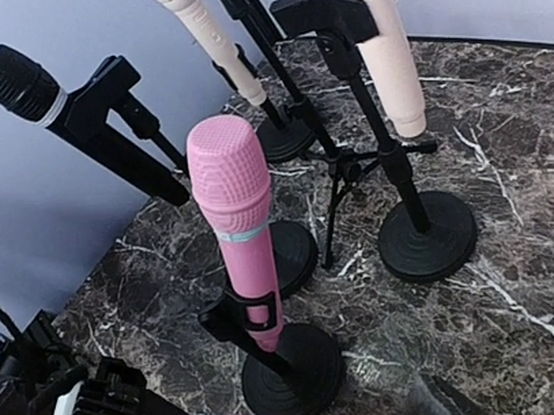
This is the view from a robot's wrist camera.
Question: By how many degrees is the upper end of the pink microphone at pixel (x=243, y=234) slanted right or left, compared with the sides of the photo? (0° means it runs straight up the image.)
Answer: left by 14 deg

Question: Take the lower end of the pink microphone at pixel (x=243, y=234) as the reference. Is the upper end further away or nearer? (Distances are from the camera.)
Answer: nearer

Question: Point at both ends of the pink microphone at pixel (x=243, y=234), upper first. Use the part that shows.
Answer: (x=213, y=117) and (x=273, y=351)

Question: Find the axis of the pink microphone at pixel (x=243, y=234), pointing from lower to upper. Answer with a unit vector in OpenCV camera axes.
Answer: x=-0.12, y=-0.68, z=-0.72

